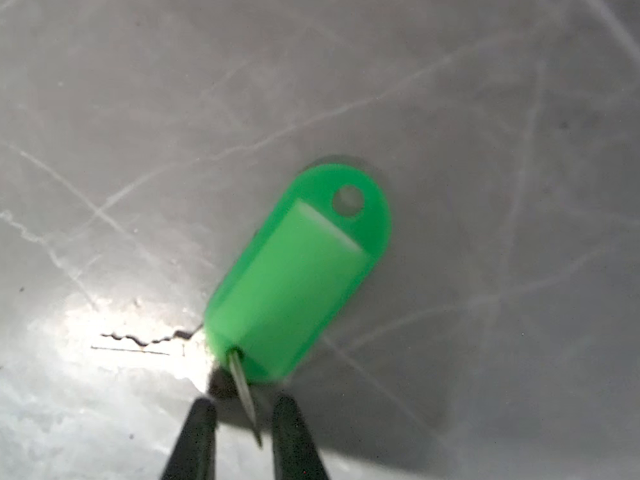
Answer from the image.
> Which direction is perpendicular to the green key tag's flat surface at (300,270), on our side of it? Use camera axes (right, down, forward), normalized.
[0.05, 0.30, -0.95]
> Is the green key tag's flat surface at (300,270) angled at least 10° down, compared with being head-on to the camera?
Yes.
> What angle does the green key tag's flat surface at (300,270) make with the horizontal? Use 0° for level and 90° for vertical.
3°.
